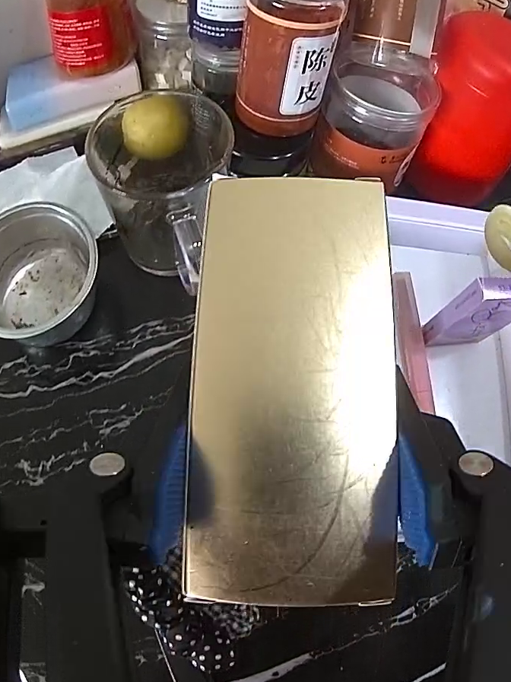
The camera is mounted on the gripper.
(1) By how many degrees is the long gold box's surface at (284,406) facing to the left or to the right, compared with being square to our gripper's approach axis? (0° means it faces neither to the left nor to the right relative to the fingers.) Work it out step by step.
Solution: Normal (right, down, forward): x=-0.06, y=-0.19, z=-0.98
Fingers: x=0.05, y=-0.44, z=0.90
Result: Left by 1 degree
